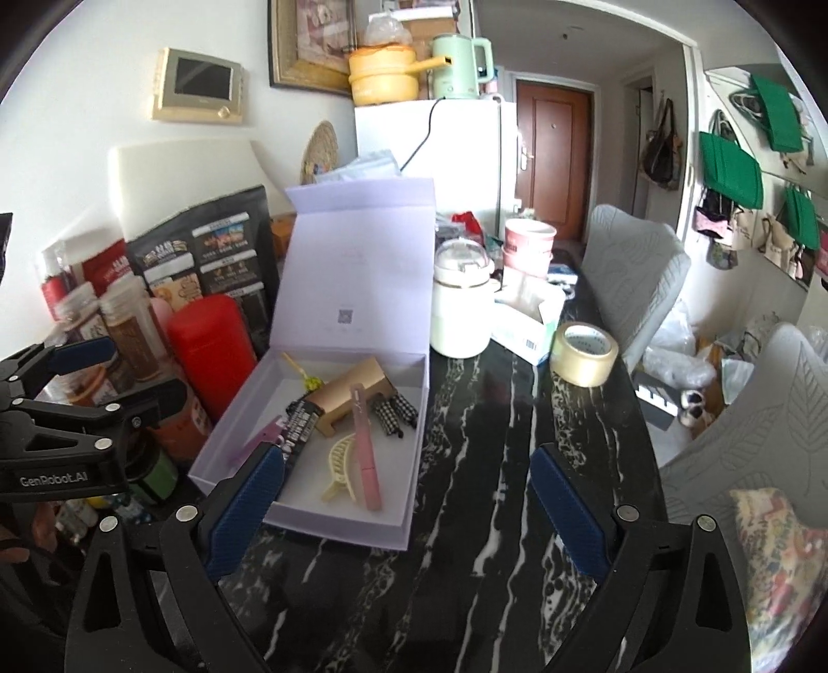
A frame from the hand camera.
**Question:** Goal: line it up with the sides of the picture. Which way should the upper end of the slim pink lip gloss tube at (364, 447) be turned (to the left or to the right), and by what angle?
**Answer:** Turn it right by 8°

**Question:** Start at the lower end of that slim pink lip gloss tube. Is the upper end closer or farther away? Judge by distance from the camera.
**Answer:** Farther away

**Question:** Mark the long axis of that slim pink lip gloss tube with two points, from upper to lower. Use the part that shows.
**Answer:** (356, 383) and (374, 510)

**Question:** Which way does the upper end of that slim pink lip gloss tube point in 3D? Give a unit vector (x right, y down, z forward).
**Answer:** (-0.18, -0.85, 0.49)

